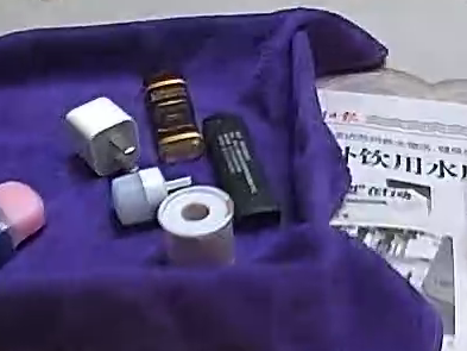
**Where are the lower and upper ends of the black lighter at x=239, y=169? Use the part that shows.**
x=263, y=226 and x=215, y=113

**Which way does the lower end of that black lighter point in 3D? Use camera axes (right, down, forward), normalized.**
[0.25, 0.62, -0.74]

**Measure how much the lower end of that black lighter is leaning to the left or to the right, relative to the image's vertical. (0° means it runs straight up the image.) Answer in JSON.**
{"direction": "right", "degrees": 23}

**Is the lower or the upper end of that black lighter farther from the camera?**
upper

